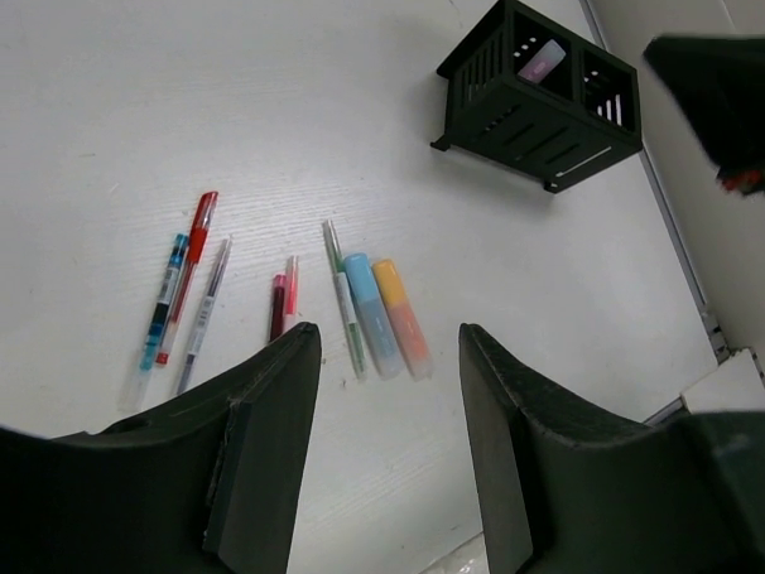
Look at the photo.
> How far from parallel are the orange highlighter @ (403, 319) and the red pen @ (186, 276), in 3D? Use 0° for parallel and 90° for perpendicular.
37 degrees
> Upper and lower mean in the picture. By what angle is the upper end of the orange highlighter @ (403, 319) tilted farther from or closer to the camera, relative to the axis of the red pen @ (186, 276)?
Closer to the camera by 21 degrees
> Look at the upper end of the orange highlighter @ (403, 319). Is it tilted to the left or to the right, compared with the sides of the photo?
To the left
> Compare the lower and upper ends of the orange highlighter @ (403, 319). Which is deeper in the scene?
The lower end
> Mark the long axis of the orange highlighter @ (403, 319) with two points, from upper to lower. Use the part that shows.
(380, 261) and (426, 377)
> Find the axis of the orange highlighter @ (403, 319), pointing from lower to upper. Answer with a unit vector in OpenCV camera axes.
x=-0.37, y=-0.92, z=-0.08
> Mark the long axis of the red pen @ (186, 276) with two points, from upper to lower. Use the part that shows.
(211, 190) and (161, 365)
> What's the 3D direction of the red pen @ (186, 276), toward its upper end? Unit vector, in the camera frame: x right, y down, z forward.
x=0.16, y=-0.95, z=0.26
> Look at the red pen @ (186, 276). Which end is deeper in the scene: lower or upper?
The upper end
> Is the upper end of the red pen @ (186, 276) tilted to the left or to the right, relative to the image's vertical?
To the right
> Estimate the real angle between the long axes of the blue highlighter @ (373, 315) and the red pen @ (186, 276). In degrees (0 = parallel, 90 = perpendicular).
33 degrees
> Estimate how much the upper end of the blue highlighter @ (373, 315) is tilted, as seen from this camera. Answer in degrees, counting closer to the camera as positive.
6
